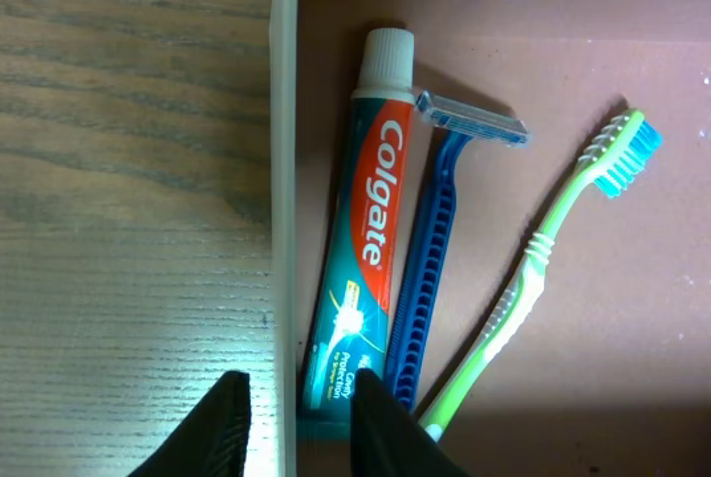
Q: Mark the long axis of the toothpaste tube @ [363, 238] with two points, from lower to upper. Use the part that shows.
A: [329, 443] and [397, 29]
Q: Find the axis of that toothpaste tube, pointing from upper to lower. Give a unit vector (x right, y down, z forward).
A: [-0.16, 0.99, 0.06]
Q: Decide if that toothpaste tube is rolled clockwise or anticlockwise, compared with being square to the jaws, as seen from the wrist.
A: clockwise
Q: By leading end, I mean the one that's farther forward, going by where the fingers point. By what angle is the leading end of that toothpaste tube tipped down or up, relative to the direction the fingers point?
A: up by 69 deg
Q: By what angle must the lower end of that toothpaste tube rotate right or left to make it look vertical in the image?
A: turn it right by 9 deg
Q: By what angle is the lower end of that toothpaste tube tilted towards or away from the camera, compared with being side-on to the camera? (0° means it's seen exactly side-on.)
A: away from the camera by 4 deg
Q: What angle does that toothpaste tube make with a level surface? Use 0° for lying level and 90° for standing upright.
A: 2 deg
